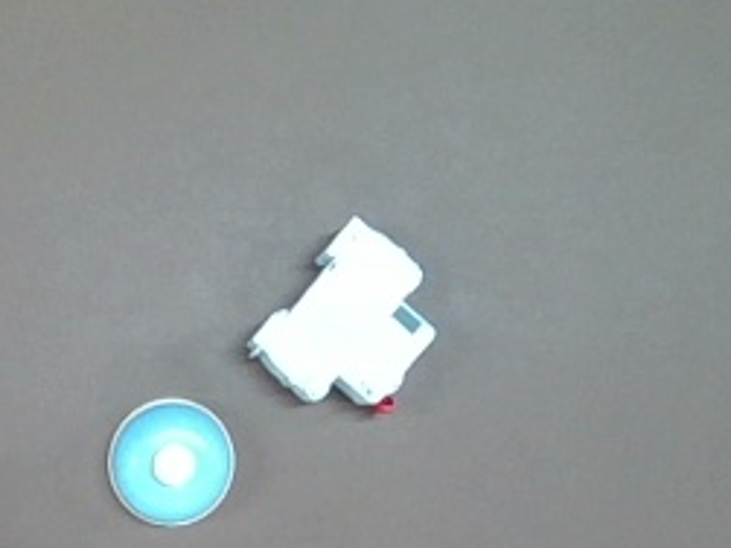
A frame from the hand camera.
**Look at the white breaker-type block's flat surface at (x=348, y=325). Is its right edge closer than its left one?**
No

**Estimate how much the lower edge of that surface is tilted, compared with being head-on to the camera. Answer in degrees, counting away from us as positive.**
-4

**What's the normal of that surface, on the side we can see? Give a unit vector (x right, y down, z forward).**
x=0.19, y=-0.12, z=-0.98

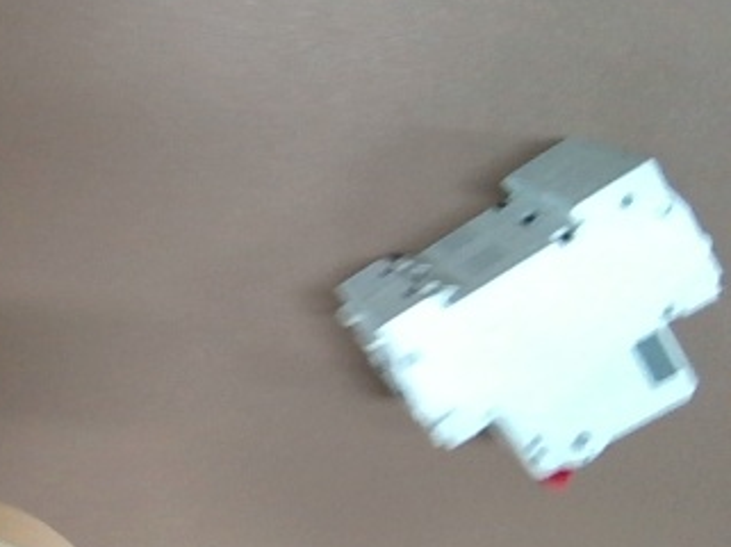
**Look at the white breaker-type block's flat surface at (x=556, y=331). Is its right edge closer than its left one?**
No

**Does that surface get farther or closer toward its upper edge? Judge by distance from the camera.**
Closer

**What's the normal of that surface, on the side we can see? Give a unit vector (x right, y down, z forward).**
x=0.32, y=0.31, z=-0.90

